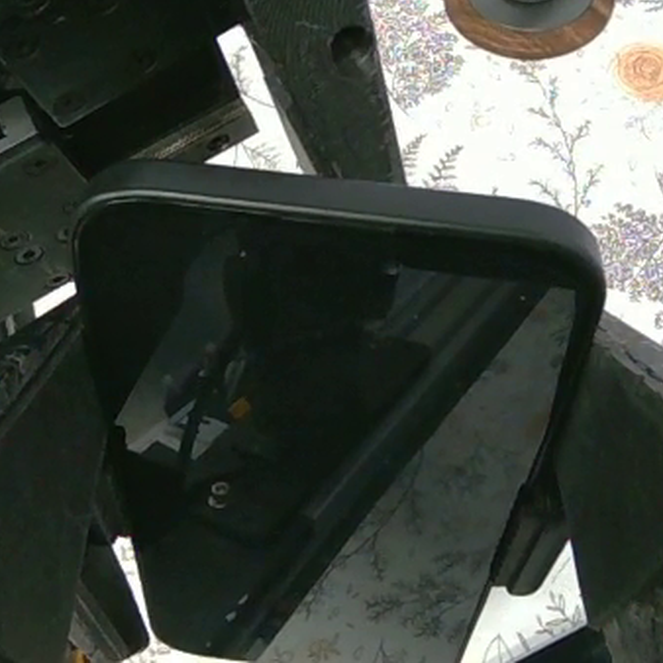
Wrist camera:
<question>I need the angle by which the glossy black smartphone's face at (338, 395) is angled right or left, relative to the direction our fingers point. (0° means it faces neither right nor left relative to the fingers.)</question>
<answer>Left by 5 degrees.</answer>
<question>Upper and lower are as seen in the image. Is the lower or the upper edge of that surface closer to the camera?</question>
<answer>Upper.</answer>
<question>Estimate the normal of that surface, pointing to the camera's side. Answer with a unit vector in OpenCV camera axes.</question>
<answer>(-0.10, 0.67, -0.74)</answer>
